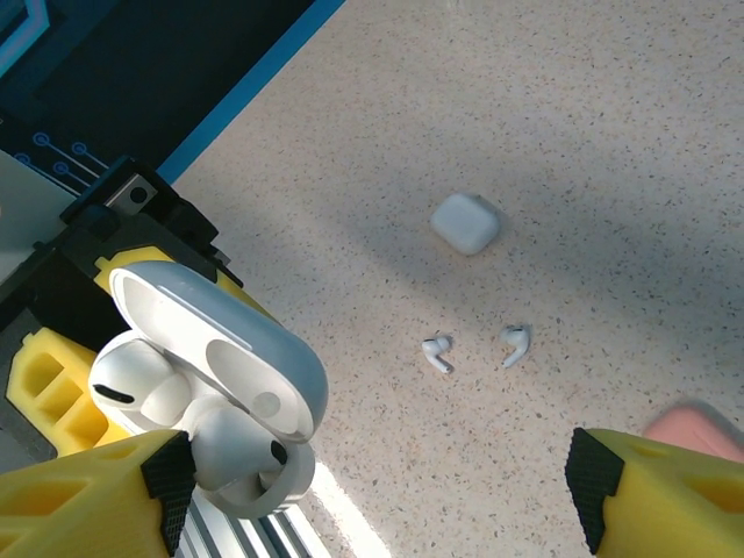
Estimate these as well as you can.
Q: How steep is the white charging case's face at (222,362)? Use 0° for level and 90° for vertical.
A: 46 degrees
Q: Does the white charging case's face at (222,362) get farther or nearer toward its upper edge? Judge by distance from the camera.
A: Nearer
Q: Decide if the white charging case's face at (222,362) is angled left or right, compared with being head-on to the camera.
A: Left
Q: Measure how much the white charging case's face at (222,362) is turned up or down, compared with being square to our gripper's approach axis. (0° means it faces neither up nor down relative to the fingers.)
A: Up by 1 degree
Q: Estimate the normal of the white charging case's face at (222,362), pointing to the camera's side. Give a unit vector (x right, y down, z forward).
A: x=-0.48, y=0.37, z=-0.80
